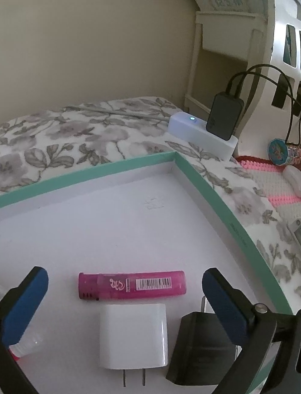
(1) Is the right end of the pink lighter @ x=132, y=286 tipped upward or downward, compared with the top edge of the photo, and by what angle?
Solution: 2° up
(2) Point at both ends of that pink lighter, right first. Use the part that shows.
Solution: x=185, y=282 and x=78, y=286
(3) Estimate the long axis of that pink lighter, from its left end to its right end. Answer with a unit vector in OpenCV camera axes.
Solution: (0.98, 0.00, 0.19)
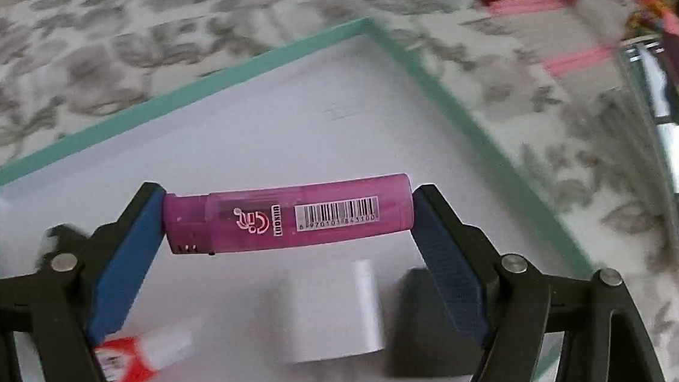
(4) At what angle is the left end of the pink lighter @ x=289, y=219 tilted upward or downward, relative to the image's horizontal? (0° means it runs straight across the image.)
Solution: 6° down
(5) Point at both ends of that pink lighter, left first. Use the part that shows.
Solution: x=162, y=228 and x=414, y=200
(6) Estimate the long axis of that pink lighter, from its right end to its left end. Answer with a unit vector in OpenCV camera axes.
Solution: (-0.98, 0.13, -0.13)
